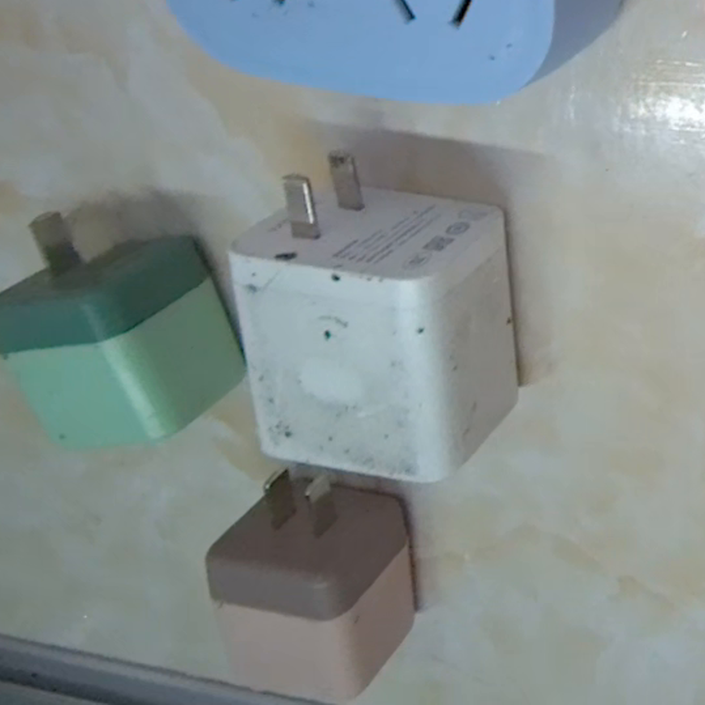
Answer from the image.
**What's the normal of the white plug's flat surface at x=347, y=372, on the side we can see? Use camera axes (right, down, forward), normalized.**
(-0.61, 0.54, -0.57)

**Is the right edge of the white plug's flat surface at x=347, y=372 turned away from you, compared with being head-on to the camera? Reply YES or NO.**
NO

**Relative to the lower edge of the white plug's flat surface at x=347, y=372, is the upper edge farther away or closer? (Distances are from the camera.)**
closer

